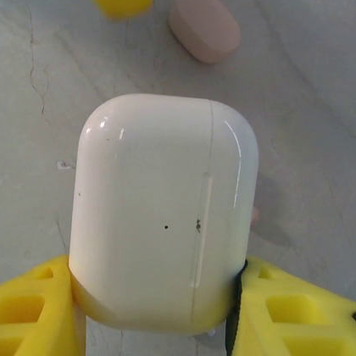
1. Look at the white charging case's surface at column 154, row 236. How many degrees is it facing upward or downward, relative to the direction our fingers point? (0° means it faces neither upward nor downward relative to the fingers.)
24 degrees upward.
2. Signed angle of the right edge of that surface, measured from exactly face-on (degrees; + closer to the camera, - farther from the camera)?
-2
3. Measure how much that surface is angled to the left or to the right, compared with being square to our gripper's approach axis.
2 degrees to the right.
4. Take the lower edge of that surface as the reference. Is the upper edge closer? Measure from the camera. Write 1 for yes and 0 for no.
1
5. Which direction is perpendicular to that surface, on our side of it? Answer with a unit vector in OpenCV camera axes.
(0.11, 0.11, -0.99)
